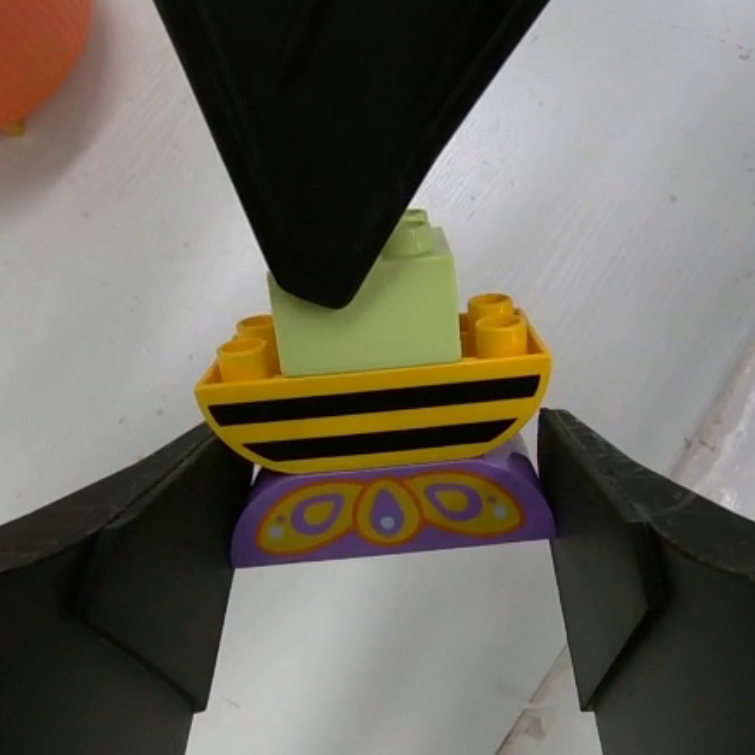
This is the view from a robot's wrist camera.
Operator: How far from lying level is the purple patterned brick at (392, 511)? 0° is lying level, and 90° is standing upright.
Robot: 5 degrees.
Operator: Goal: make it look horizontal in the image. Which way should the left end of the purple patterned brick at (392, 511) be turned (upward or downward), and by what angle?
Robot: Turn it 7 degrees up.
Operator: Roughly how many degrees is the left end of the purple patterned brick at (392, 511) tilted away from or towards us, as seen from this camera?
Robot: 8 degrees away.
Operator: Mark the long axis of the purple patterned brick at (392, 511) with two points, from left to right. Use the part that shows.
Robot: (230, 530) and (548, 493)
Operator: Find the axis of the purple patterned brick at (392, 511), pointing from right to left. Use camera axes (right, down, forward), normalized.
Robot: [-0.98, 0.13, 0.13]
